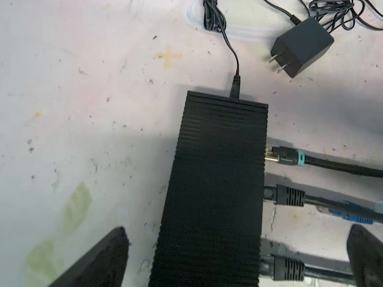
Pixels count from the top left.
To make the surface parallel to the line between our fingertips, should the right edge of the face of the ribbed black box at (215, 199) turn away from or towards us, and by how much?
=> Turn it towards us by 8°.
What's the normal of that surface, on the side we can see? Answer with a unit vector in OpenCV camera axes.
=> (-0.04, -0.23, -0.97)
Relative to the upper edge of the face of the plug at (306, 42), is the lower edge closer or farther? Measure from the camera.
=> Closer.
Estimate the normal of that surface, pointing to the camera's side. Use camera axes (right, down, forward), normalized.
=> (-0.04, -0.24, -0.97)
